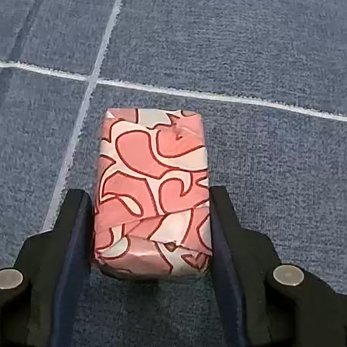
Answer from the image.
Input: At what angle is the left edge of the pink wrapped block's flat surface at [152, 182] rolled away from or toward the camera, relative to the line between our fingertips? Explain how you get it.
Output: Normal (right, down, forward): x=0.09, y=-0.39, z=-0.92
Line between the fingertips: x=1.00, y=0.00, z=0.07
Result: 2° toward the camera.
